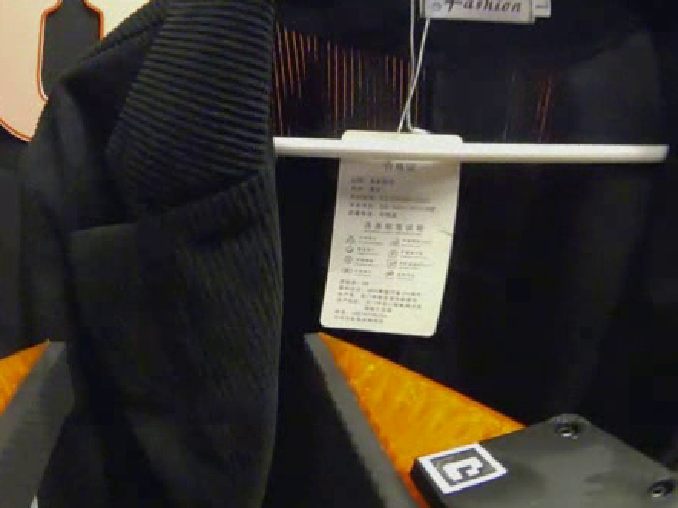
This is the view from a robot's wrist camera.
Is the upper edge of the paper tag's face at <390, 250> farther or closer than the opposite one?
closer

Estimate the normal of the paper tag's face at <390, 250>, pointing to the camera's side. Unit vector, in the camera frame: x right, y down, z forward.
(-0.08, 0.23, -0.97)

